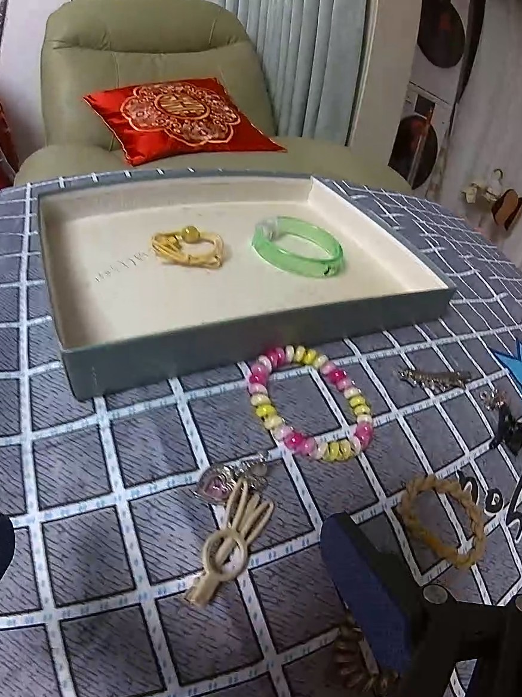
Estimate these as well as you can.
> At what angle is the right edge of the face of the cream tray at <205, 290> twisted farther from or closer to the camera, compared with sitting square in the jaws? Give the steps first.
Normal (right, down, forward): [0.22, -0.70, -0.68]
Line between the fingertips: [0.96, 0.03, 0.26]
Result: 1° farther from the camera
